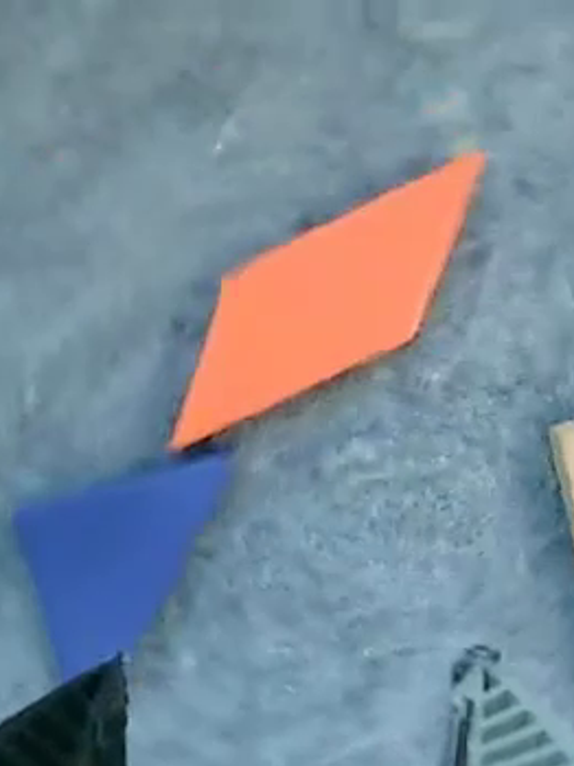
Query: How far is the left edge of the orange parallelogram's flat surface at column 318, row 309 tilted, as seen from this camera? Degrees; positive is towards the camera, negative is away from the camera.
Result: -1
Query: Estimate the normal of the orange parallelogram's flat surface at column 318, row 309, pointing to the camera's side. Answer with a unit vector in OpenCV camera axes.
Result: (-0.05, 0.00, -1.00)
